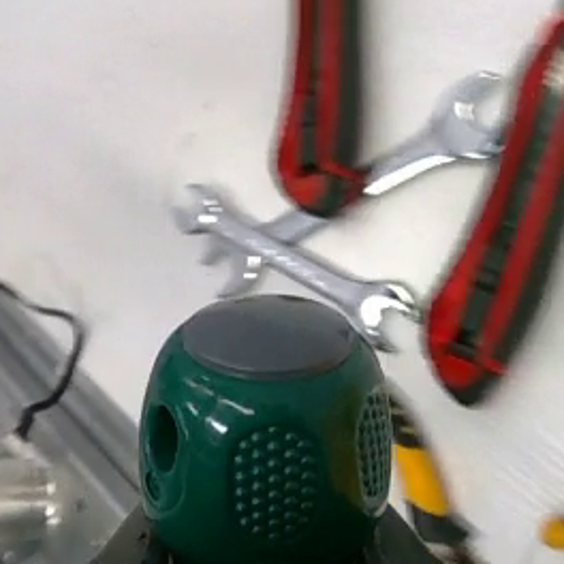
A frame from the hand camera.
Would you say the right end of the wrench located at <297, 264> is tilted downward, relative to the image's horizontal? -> Yes.
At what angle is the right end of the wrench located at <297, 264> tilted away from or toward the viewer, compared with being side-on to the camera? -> 40 degrees toward the viewer.
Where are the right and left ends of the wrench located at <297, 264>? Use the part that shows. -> <413, 330> and <179, 199>
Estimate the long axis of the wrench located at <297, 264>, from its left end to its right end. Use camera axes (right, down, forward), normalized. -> [0.67, 0.39, -0.63]
